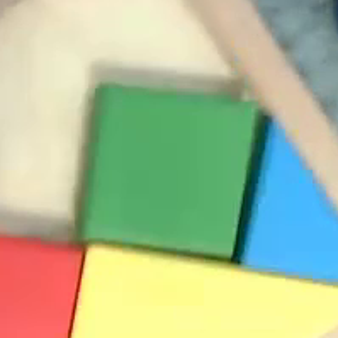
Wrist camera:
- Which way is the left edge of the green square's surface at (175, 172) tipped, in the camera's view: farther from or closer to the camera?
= Closer
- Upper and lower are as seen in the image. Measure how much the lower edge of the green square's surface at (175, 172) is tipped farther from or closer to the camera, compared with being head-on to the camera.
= 0°
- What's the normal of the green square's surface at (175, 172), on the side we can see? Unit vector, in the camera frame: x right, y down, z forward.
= (0.21, -0.01, -0.98)
